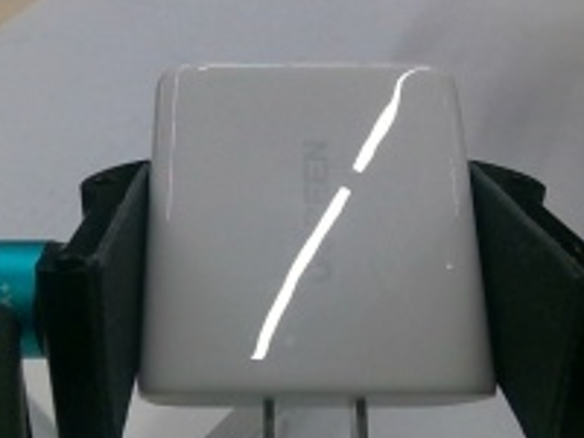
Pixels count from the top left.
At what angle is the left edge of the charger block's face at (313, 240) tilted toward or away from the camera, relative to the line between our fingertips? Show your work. Normal (right, down, forward): (0.07, -0.34, -0.94)
Line between the fingertips: (1.00, 0.00, 0.07)
Result: 0°
